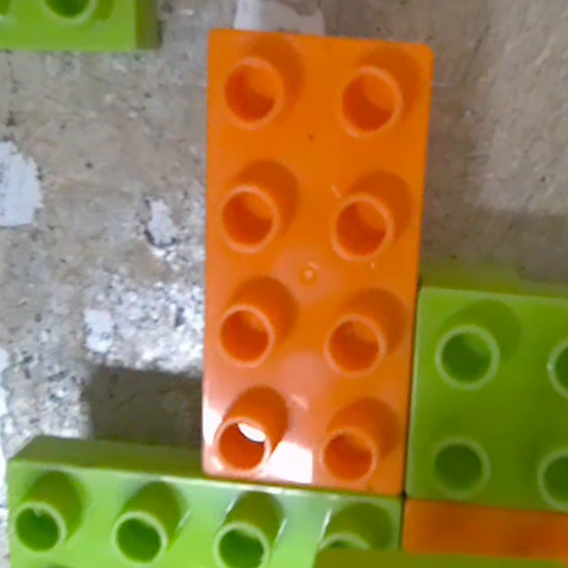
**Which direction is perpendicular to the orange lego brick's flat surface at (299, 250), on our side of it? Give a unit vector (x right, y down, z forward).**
[-0.20, 0.24, -0.95]

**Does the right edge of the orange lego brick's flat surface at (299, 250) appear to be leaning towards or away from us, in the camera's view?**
towards us

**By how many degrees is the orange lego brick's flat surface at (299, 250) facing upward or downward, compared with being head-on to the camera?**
downward by 12 degrees

